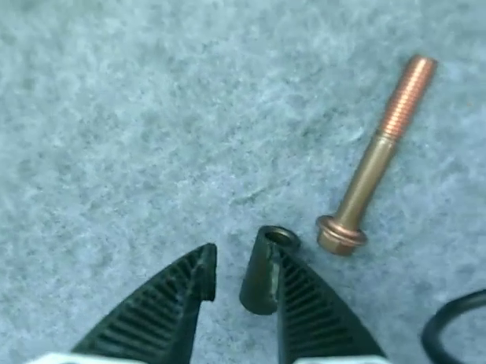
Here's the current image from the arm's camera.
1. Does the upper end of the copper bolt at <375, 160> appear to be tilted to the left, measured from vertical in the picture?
No
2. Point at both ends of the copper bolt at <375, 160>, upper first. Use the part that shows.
<425, 56> and <331, 252>
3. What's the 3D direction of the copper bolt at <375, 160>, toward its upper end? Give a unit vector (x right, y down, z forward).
(0.32, -0.90, -0.31)
